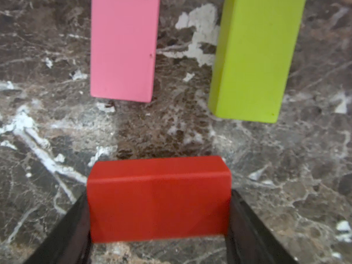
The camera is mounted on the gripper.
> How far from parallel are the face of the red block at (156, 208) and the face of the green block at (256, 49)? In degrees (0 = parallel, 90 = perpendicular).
4 deg
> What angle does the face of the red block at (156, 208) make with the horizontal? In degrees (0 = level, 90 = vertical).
5 deg
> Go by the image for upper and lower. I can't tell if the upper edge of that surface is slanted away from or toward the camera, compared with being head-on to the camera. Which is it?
toward
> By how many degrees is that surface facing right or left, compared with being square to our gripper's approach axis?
right by 2 deg
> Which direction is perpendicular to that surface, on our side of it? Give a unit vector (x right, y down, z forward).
x=0.11, y=0.34, z=-0.93
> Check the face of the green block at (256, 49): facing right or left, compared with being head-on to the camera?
right
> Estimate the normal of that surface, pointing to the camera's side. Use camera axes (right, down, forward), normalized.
x=0.08, y=0.40, z=-0.91
